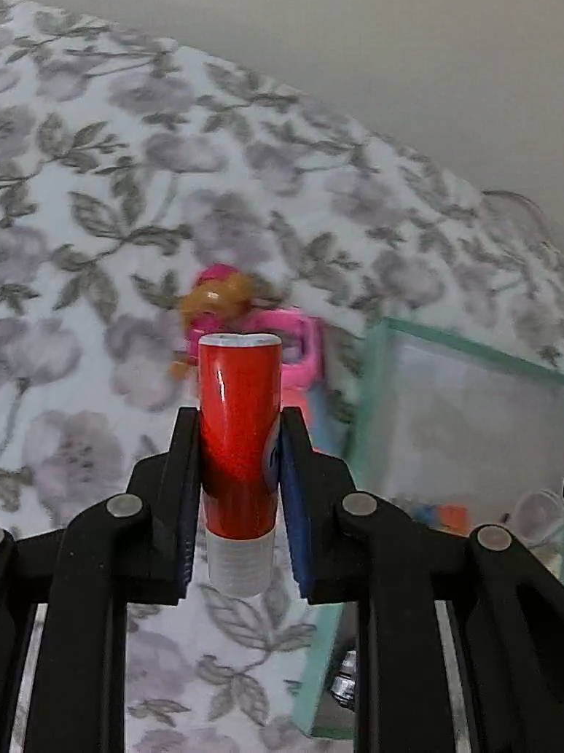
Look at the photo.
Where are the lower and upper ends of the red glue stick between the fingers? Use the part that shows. (241, 597) and (237, 333)
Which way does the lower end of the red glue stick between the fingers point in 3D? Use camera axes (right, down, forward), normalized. (0.00, 0.97, 0.23)
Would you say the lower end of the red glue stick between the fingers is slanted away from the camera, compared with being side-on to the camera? yes
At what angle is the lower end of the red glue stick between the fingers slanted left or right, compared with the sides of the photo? right by 1°
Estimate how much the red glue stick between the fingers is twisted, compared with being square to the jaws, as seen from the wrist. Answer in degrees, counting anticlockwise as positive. 1
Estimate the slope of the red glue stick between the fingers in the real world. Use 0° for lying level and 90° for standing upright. 26°
